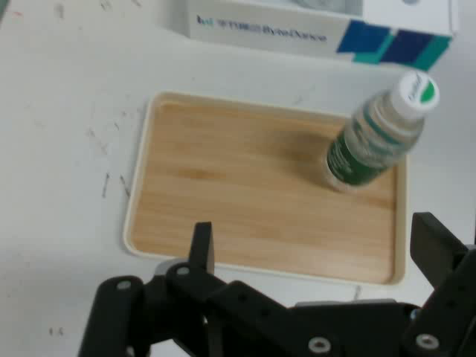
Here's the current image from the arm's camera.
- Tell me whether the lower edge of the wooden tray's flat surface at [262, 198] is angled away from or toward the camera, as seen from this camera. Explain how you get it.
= Normal (right, down, forward): (0.08, -0.27, -0.96)
Result: toward
